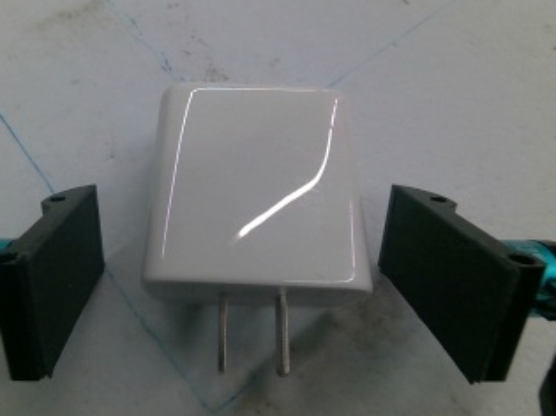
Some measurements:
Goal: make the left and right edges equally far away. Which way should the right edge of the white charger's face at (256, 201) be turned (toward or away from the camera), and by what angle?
turn it toward the camera by 7°
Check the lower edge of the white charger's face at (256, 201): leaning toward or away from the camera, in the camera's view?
toward
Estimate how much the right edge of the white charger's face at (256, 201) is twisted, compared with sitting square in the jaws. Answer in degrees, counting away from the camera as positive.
0
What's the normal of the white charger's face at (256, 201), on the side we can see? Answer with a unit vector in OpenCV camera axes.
x=0.17, y=-0.36, z=-0.92
